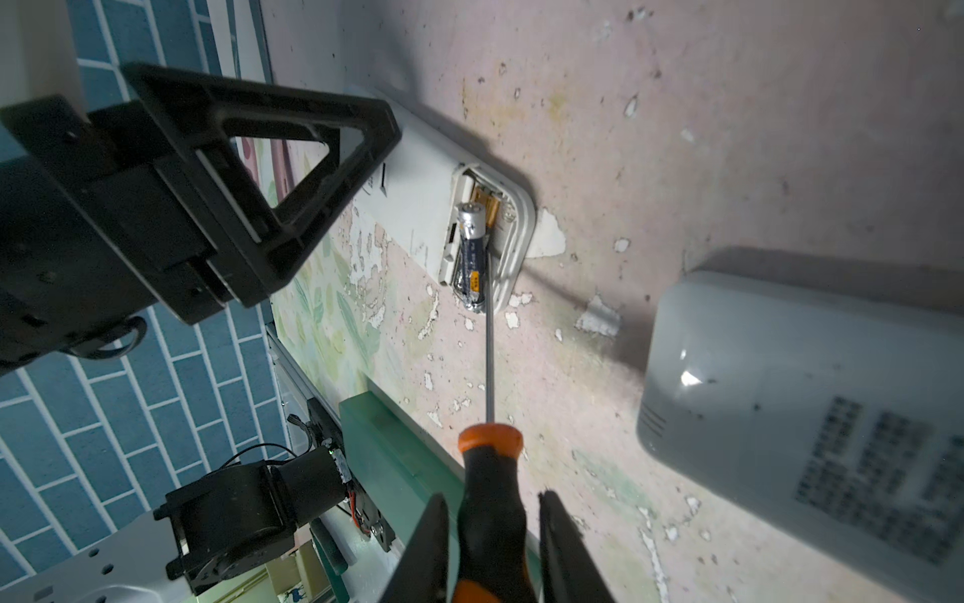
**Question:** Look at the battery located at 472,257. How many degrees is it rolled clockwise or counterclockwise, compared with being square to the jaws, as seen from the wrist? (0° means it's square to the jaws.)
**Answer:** clockwise by 1°

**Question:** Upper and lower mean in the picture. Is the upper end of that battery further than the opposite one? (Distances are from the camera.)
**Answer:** no

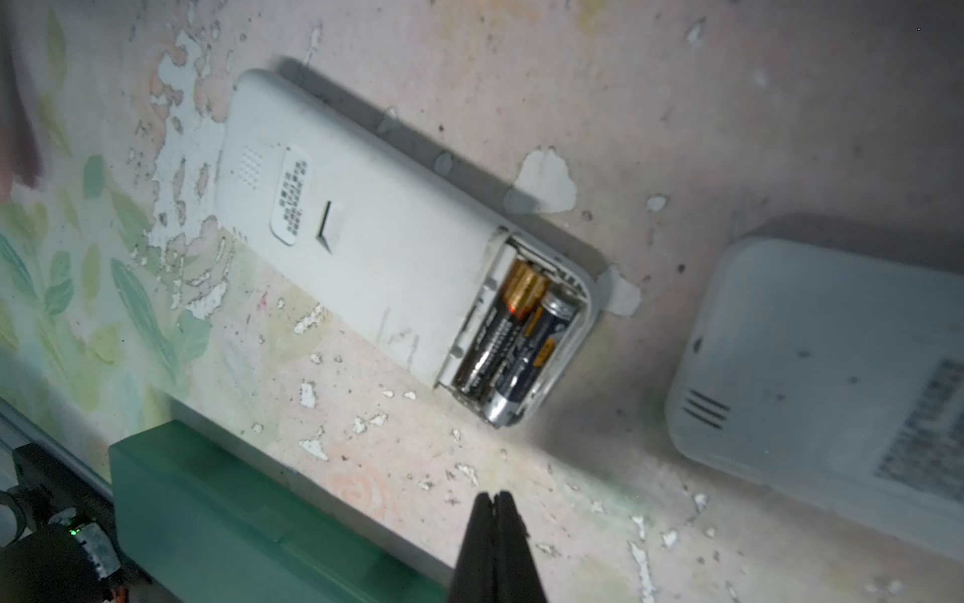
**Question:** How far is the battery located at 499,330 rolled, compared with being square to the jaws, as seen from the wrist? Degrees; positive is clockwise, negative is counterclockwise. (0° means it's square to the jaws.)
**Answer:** 27

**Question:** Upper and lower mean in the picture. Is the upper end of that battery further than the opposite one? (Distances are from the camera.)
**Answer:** no

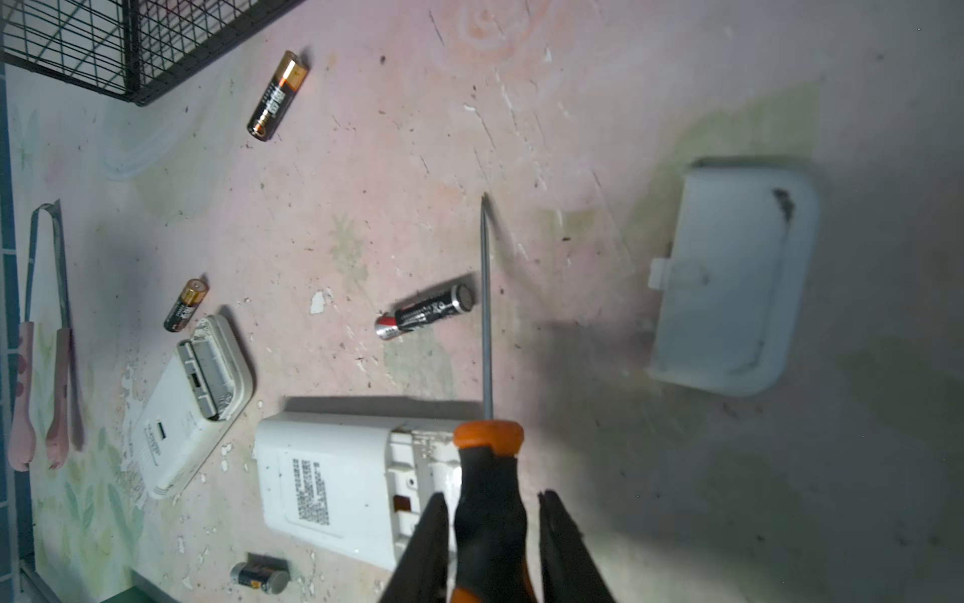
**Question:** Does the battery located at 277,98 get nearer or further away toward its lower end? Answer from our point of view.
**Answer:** further away

